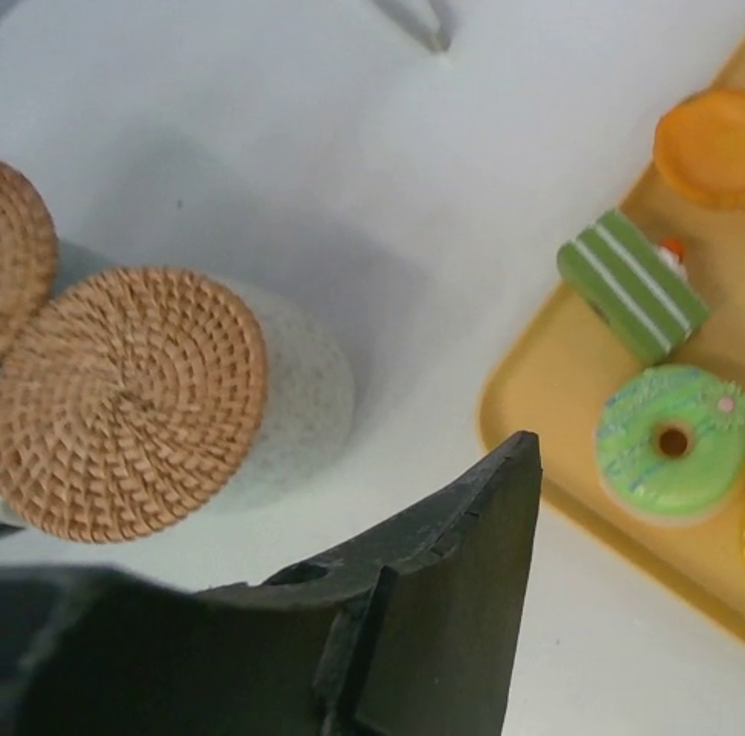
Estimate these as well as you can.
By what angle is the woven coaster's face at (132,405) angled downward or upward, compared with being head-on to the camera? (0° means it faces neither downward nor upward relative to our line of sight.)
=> Up by 16 deg
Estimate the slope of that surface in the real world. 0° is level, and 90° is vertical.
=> 2 deg
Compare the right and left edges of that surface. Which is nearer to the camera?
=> Right
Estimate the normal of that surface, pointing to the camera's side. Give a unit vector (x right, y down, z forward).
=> x=-0.42, y=-0.25, z=-0.87
